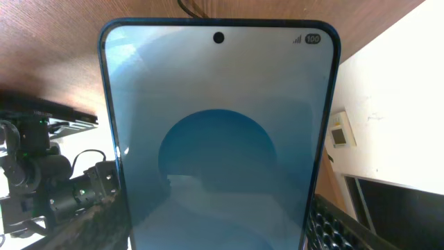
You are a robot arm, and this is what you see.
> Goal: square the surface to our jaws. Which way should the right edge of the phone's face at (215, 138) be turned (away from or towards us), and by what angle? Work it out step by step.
Normal (right, down, forward): x=-0.02, y=0.32, z=-0.95
Line between the fingertips: x=1.00, y=0.01, z=0.00
Result: Turn it 1 degree away from us
